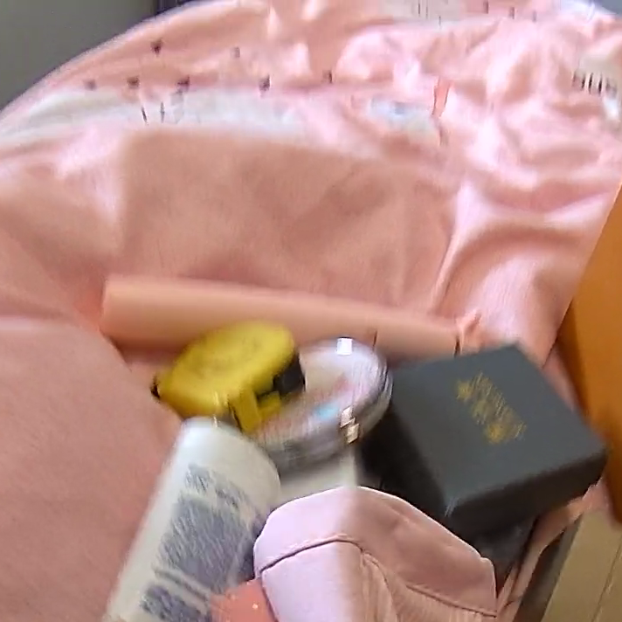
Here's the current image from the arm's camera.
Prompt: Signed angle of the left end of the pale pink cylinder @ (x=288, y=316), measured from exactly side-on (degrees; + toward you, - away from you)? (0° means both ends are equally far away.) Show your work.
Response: Ends: left (x=101, y=308); right (x=474, y=338)
Axis, right to left (right, down, forward): x=-0.95, y=-0.10, z=-0.29
Result: 16

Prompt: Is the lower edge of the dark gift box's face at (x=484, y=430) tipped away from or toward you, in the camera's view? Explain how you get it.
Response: Normal (right, down, forward): x=-0.01, y=-0.78, z=-0.62
Result: Toward me

